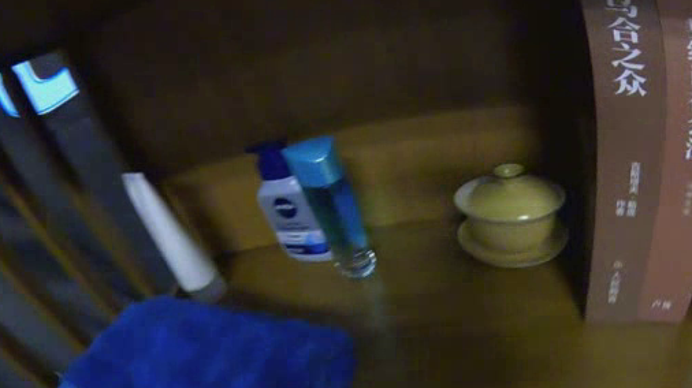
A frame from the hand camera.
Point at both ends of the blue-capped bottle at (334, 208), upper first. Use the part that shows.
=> (304, 140) and (364, 276)
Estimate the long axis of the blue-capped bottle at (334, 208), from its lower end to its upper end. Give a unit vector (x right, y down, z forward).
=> [-0.28, -0.80, -0.54]
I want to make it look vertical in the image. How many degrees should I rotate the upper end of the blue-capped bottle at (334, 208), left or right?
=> turn it 24 deg right
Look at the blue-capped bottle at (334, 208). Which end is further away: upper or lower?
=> lower
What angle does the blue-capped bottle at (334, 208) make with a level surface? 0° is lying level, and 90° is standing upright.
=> 84 deg
